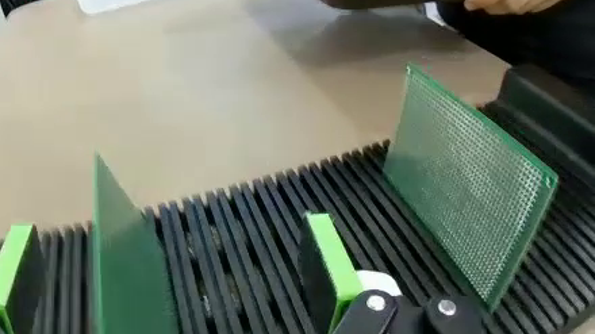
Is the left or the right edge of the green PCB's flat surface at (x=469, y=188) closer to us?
Right.
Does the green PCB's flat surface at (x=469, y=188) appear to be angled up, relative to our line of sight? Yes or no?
No.
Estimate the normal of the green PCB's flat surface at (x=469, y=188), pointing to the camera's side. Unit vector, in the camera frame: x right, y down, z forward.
[-0.92, 0.08, -0.39]
